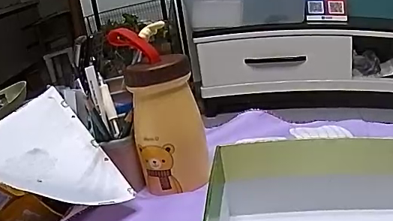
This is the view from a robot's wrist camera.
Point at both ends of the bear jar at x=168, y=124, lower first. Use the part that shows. x=183, y=193 and x=155, y=56
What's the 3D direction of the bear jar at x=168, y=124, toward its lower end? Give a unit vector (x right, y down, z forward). [0.17, 0.96, 0.21]
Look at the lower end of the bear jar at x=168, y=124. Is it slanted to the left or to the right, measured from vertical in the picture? to the right
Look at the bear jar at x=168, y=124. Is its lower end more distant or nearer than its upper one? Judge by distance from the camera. more distant
